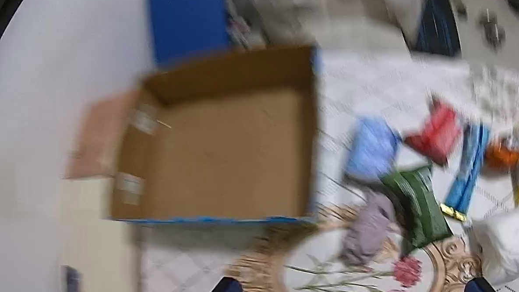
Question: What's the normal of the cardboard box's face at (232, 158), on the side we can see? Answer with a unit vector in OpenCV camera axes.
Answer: [-0.31, -0.38, -0.87]

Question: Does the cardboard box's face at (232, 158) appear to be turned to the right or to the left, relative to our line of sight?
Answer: left

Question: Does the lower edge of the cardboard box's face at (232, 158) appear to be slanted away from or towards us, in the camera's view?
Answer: towards

